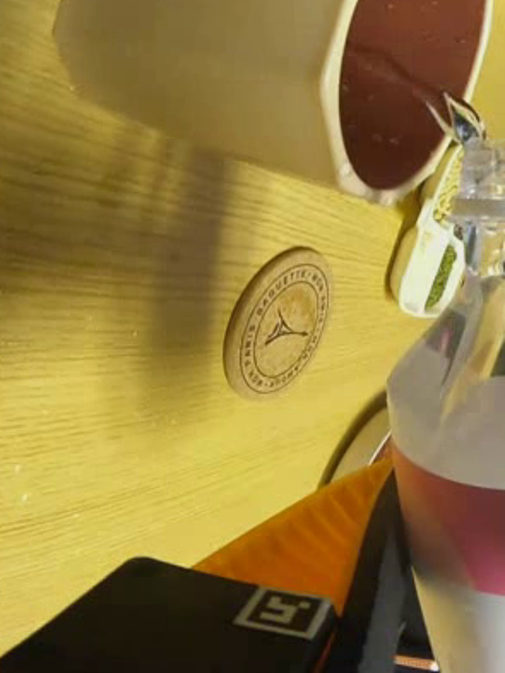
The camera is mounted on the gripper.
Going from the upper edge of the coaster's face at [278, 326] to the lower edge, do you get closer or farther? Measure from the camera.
farther

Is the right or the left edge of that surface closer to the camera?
left

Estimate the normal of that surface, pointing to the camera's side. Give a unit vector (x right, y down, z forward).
x=0.77, y=0.31, z=-0.55

